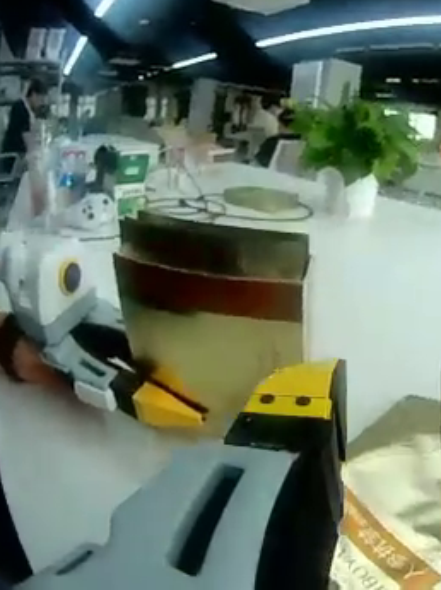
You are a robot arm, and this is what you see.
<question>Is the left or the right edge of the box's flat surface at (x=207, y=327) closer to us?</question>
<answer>the right edge</answer>
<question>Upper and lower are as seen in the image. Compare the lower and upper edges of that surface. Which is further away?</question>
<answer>the lower edge</answer>
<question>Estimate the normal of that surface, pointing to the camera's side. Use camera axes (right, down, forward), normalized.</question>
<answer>(-0.36, 0.45, -0.82)</answer>
